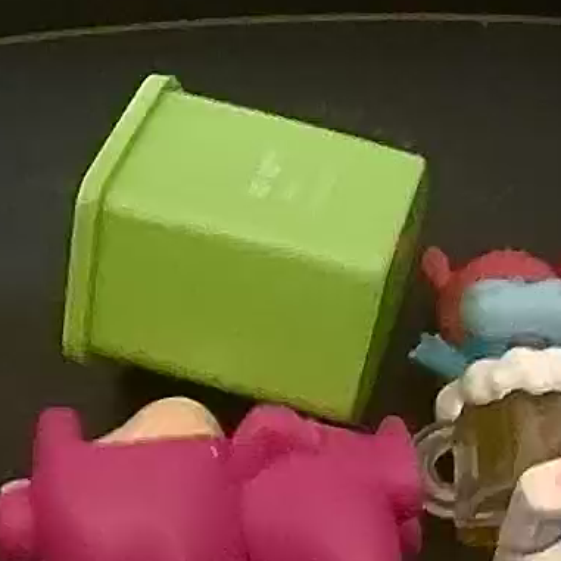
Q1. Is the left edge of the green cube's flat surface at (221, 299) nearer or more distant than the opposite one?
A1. more distant

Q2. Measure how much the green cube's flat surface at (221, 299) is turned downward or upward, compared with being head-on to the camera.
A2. down by 21°

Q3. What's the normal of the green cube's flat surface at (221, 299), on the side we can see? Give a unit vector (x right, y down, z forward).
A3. (-0.25, 0.32, -0.91)

